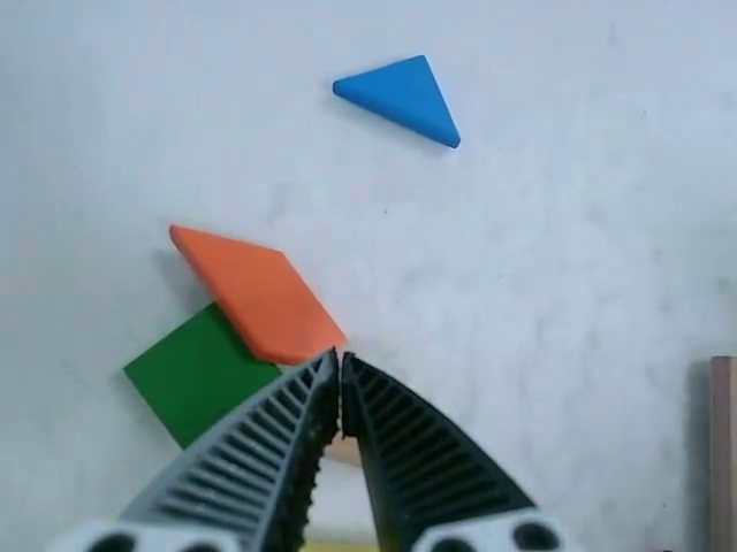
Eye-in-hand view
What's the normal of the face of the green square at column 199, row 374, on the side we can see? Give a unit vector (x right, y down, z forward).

(0.05, -0.17, -0.98)

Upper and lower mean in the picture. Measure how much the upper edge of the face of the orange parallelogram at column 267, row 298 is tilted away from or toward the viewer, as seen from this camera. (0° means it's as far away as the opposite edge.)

21 degrees away

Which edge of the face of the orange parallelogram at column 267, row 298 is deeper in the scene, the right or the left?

right

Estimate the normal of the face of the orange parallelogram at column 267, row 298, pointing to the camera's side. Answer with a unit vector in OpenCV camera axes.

(0.36, -0.40, -0.84)

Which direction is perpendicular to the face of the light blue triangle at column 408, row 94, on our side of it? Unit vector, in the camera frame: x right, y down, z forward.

(0.06, -0.12, -0.99)

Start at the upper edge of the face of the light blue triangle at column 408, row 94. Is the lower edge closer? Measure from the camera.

yes

